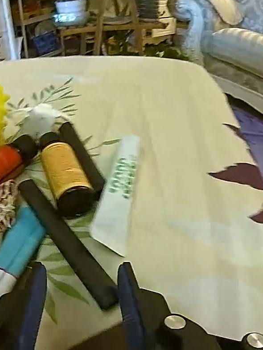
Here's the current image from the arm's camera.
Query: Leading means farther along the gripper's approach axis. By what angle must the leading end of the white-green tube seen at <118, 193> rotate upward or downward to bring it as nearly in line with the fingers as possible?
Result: turn it 37° downward
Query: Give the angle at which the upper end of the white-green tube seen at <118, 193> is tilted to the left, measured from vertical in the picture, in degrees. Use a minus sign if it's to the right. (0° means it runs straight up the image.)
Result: -13
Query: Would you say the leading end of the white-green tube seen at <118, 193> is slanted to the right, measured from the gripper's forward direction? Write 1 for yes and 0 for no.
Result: 1
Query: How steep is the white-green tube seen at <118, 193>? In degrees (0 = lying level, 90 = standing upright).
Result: 2°
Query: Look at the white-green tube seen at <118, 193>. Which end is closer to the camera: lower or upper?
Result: the lower end
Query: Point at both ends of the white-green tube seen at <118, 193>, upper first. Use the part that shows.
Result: <131, 134> and <104, 252>
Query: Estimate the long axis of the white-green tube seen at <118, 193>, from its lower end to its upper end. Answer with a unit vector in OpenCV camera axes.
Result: (0.14, -0.69, 0.71)
